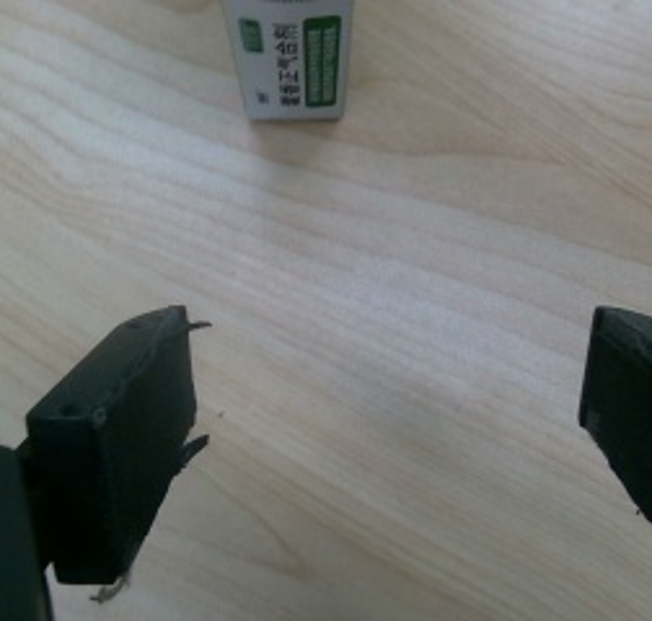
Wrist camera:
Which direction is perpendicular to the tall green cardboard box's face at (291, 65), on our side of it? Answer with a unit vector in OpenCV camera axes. (0.01, 0.98, -0.19)
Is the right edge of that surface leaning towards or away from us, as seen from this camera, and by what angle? 2 deg towards us
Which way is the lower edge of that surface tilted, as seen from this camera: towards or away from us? Away from us
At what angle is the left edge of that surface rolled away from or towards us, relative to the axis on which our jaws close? 1 deg towards us
